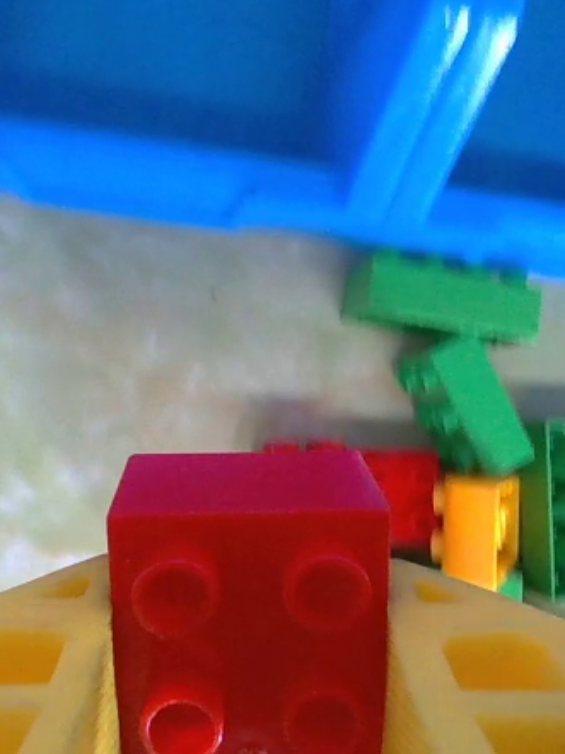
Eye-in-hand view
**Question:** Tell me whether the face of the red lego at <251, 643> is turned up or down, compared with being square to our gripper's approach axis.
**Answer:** up

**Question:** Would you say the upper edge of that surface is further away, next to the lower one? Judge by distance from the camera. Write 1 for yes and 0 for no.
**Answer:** 0

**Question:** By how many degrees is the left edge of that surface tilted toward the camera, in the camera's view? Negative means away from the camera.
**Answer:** 2

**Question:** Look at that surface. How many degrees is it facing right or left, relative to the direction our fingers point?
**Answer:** right by 2°

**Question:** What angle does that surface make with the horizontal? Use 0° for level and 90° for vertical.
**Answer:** 12°

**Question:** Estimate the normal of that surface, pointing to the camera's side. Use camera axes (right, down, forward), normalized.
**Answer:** (0.08, 0.14, -0.99)

